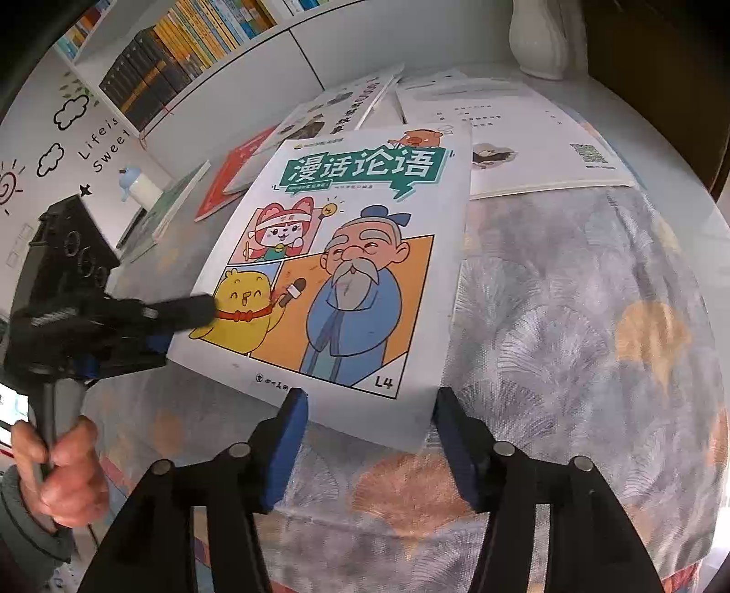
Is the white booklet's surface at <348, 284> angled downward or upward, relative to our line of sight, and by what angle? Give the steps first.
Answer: Normal (right, down, forward): x=-0.25, y=-0.41, z=-0.88
Result: 28 degrees up
